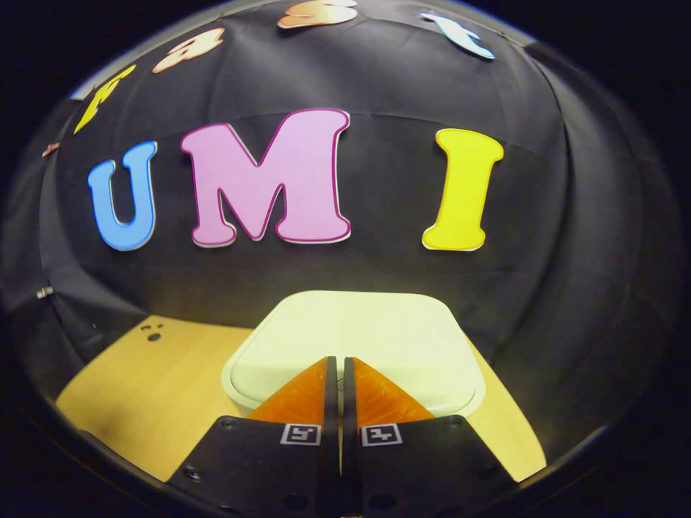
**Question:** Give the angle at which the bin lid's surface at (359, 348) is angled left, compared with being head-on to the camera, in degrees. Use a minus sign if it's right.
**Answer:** -3

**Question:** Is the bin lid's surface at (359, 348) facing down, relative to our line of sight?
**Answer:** No

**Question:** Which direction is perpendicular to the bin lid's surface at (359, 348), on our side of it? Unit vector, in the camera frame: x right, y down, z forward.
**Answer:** [0.00, -0.95, -0.32]

